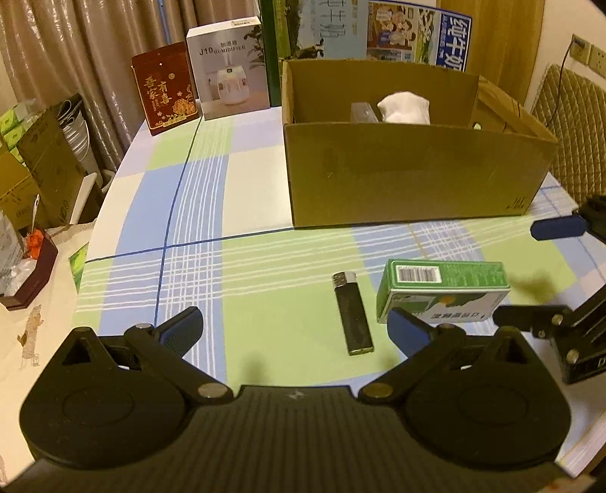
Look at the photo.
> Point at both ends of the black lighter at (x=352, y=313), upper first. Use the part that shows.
(x=342, y=271) and (x=362, y=354)
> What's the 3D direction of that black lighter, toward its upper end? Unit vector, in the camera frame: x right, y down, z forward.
x=-0.14, y=-0.77, z=0.62
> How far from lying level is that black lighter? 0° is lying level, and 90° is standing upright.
1 degree.
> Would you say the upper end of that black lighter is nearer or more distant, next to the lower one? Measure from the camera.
More distant.
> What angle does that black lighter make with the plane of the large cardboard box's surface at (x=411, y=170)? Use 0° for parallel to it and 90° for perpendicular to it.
84 degrees.
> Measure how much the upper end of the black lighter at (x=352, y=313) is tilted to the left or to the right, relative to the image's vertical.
14 degrees to the left.
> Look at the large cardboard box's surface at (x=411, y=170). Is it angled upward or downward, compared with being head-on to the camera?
Downward.
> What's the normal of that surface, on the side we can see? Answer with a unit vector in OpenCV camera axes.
x=0.05, y=0.80, z=-0.60
